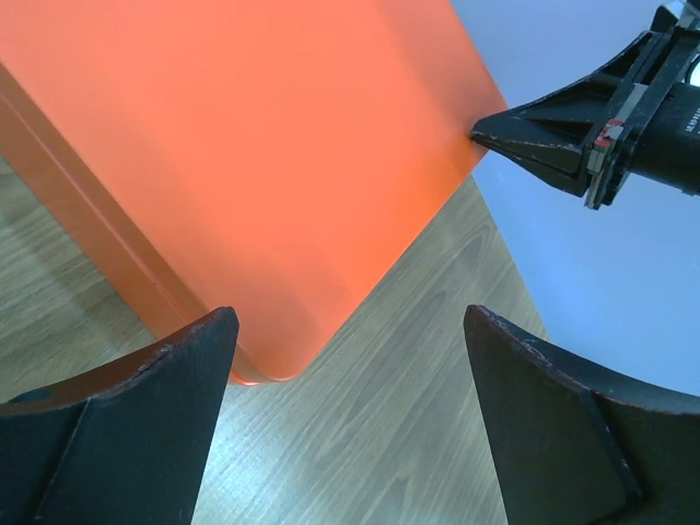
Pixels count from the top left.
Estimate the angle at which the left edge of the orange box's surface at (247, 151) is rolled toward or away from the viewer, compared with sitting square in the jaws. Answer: 39 degrees toward
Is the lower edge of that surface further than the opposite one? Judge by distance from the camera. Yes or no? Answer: no
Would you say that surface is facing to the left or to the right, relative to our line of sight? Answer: right
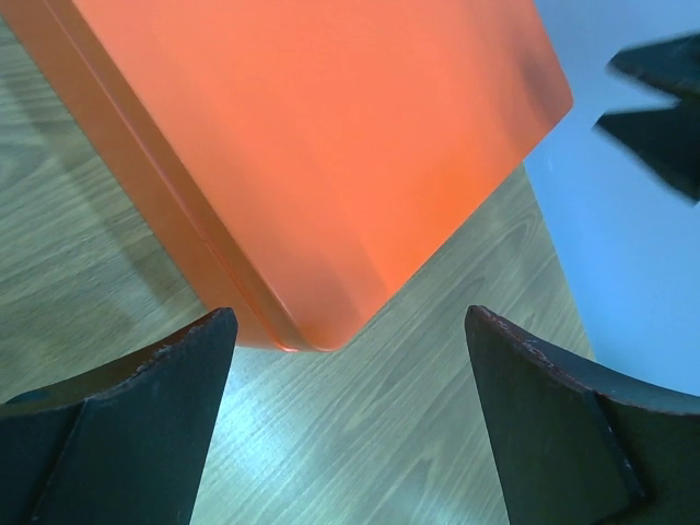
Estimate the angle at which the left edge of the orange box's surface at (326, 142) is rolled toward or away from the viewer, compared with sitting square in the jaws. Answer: 37 degrees toward
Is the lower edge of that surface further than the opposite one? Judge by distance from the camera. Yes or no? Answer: no
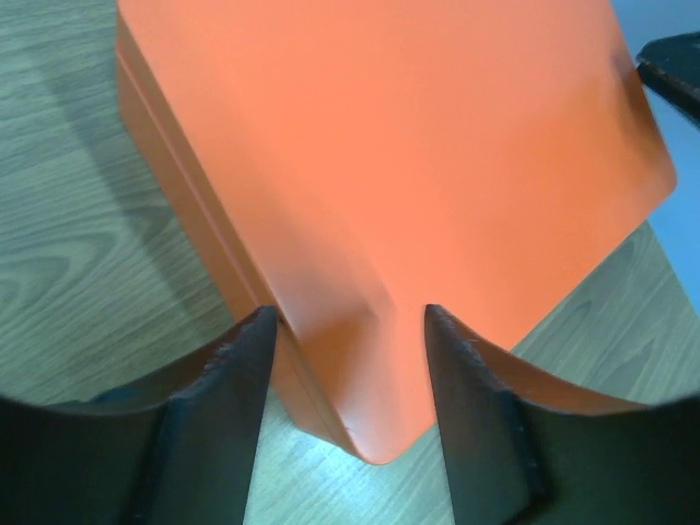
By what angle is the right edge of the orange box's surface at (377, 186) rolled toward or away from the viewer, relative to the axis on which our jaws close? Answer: 28 degrees away
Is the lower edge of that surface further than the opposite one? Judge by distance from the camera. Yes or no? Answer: no
